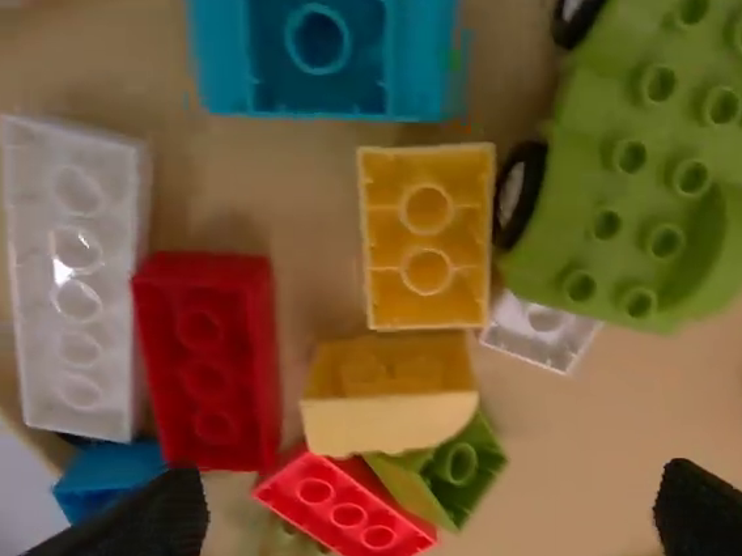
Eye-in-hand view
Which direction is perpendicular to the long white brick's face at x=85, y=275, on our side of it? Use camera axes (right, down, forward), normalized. [-0.07, 0.39, -0.92]
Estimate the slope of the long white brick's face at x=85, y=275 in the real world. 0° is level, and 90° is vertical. 1°
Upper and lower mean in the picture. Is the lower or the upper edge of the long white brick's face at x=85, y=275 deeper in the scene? the lower edge
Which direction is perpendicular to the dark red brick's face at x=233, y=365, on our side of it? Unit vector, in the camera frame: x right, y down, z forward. [-0.03, 0.33, -0.94]
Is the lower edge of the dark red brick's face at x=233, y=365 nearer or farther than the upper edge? farther
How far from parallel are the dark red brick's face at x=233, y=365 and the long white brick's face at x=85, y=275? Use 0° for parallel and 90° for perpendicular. 4°
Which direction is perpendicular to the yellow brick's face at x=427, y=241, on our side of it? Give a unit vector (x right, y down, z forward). [-0.04, 0.35, -0.94]
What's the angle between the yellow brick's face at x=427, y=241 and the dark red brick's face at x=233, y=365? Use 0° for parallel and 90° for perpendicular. 1°
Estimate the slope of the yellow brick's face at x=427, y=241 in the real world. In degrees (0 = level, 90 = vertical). 3°
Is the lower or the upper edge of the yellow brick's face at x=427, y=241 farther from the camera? the lower edge
